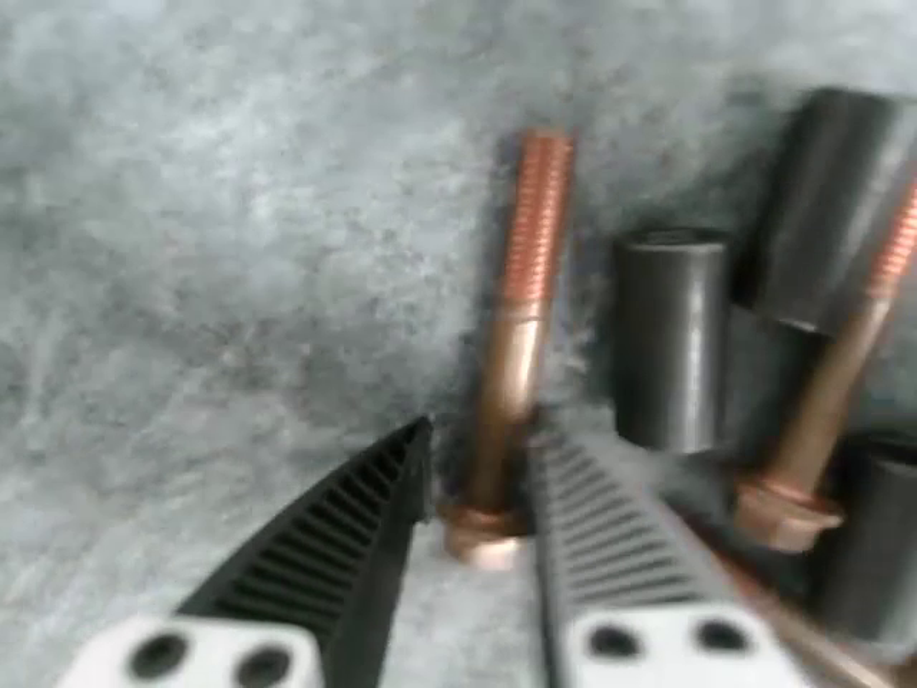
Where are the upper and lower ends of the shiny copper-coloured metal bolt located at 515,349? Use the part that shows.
557,132 and 473,565
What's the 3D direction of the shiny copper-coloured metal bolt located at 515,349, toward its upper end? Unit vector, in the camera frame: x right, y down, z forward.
x=0.15, y=-0.94, z=-0.31
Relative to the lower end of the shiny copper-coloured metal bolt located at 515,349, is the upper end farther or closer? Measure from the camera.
Closer
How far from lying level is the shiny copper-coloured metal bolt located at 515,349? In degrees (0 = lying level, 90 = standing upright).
1 degree
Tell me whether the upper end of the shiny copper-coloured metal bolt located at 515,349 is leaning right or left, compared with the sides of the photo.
Right
